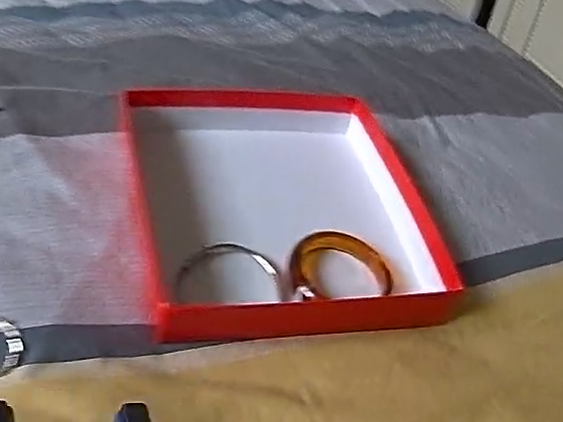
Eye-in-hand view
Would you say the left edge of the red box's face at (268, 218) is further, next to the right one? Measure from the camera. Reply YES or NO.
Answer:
NO
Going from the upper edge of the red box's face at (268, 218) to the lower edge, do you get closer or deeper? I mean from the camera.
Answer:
closer
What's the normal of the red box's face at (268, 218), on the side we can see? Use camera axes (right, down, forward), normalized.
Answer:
[0.27, -0.71, -0.65]
